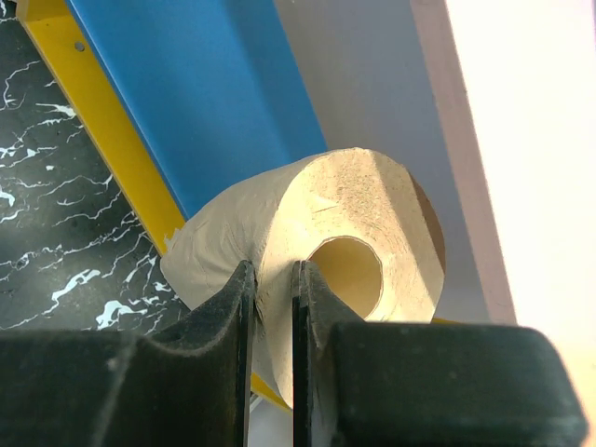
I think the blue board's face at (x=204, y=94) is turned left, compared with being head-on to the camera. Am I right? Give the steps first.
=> Normal (right, down, forward): x=0.66, y=0.00, z=-0.75
Result: No.
